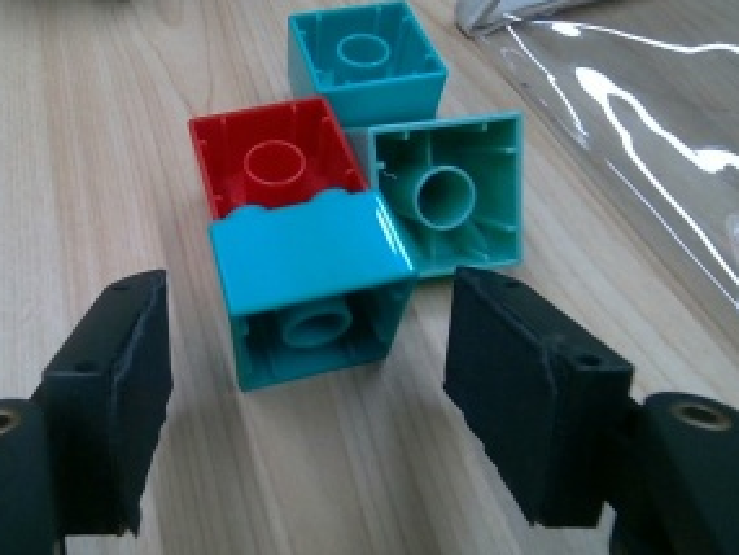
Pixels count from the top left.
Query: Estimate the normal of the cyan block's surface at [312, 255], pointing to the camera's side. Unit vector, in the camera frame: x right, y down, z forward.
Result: [0.12, -0.55, -0.83]
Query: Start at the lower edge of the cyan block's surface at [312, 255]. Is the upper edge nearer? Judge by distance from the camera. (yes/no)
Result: no
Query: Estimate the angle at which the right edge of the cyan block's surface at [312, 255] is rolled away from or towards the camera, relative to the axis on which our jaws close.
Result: 3 deg towards the camera
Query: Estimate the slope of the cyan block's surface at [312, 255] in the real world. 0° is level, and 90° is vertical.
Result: 1 deg
